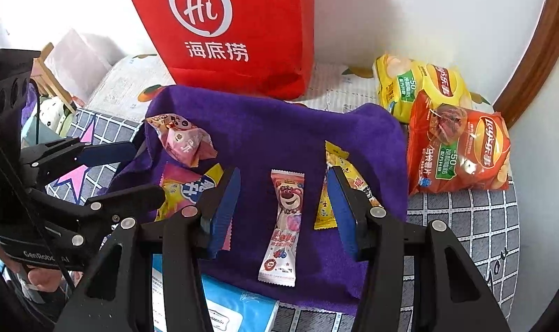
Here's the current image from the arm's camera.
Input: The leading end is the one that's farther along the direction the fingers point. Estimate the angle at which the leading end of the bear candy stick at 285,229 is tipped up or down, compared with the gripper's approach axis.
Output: 36 degrees up.
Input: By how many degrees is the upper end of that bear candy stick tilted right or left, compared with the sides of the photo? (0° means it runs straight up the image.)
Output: 10 degrees right.
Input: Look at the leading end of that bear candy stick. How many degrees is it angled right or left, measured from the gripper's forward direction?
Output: 11 degrees right.
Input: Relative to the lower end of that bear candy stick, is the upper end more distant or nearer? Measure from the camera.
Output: More distant.
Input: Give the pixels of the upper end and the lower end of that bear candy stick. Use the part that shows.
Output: 294,171 and 275,285
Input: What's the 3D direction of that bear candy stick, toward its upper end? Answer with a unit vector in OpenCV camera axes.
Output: x=0.17, y=-0.89, z=0.43
